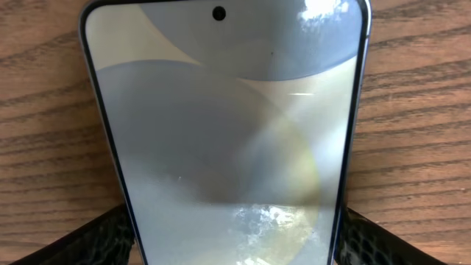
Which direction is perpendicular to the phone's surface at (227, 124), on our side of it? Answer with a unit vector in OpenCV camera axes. x=-0.03, y=0.41, z=-0.91
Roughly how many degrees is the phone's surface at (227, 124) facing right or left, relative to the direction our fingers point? 2 deg left
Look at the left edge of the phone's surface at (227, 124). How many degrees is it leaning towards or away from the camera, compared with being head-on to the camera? 4 deg away
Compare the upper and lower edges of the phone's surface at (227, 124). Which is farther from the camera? Lower
